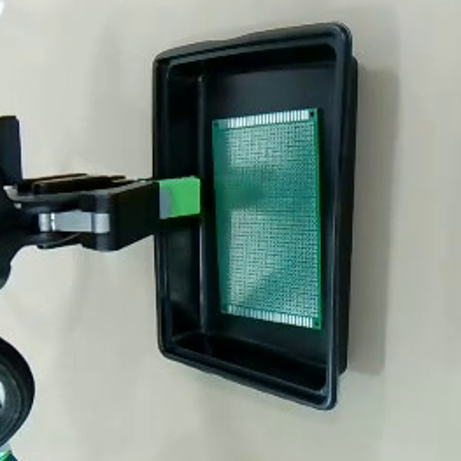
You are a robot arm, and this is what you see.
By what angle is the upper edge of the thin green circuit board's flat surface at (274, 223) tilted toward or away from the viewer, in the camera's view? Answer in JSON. {"direction": "toward", "degrees": 6}
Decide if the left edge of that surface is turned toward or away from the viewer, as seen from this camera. away
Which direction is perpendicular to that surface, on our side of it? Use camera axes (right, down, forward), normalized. (-0.71, 0.09, -0.69)
